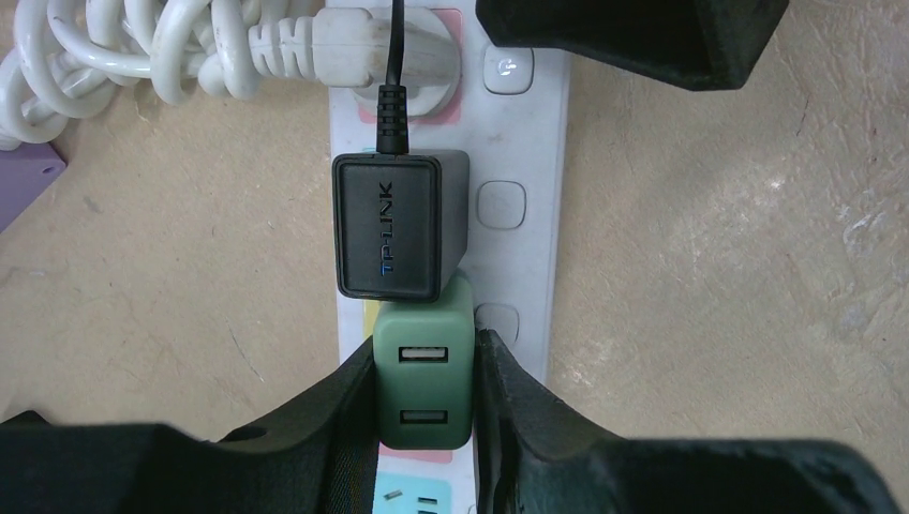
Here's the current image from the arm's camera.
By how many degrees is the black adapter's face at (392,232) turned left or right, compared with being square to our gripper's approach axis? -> Left by 8°.
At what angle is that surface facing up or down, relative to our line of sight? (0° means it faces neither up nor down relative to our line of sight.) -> Down by 11°.
